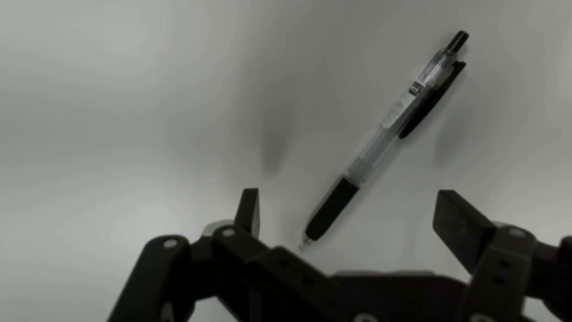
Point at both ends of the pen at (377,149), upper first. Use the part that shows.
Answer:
(470,34) and (298,247)
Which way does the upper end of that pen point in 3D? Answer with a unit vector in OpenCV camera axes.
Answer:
[0.58, -0.78, -0.23]
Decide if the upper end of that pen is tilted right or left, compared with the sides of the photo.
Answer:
Right
